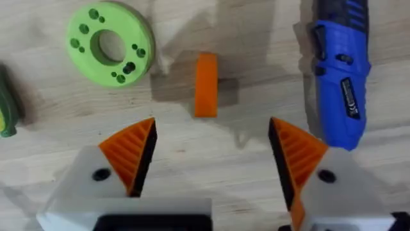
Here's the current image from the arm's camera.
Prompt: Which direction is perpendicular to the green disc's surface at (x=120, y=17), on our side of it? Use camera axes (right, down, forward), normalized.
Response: (-0.02, 0.42, -0.91)

